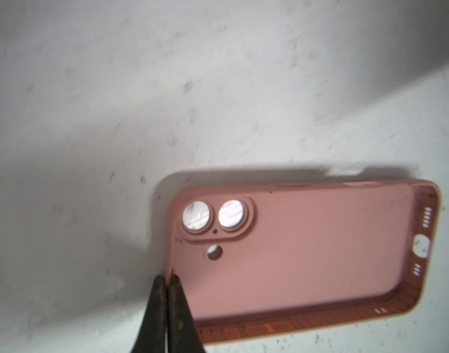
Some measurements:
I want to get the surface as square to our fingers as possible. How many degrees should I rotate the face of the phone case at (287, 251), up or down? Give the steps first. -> Normal (right, down, forward): [0.41, 0.22, -0.88]
Fingers: [-0.27, -0.47, 0.84]
Result: Turn it down by 15 degrees
